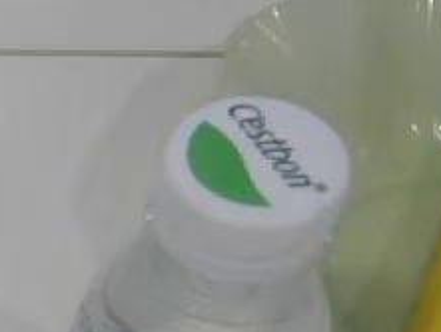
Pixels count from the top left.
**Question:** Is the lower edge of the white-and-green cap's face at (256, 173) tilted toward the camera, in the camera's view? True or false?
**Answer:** True.

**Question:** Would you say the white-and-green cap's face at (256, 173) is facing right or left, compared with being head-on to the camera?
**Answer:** Right.

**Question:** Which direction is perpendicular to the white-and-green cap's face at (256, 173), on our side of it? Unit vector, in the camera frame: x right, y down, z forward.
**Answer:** x=0.14, y=-0.67, z=-0.73

